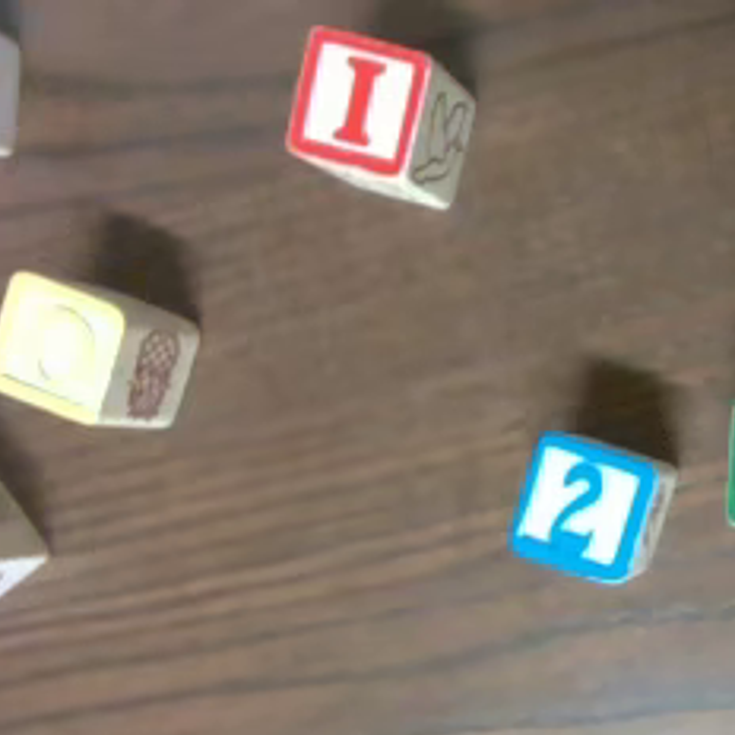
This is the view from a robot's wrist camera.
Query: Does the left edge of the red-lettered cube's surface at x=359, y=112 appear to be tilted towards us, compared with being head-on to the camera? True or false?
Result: False.
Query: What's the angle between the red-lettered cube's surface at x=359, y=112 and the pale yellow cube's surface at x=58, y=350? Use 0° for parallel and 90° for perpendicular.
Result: 1°.
